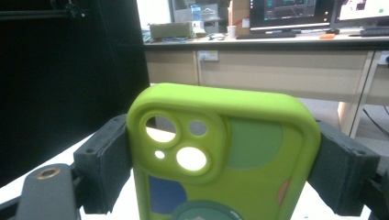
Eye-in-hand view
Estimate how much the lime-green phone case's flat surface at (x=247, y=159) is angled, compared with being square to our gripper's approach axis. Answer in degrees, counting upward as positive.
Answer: -2
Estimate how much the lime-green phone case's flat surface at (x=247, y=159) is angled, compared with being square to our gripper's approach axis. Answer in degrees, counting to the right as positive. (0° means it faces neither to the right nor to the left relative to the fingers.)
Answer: -7
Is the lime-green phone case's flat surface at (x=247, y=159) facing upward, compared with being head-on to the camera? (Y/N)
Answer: N
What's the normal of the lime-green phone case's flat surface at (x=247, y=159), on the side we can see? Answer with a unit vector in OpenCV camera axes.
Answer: x=-0.11, y=0.33, z=-0.94
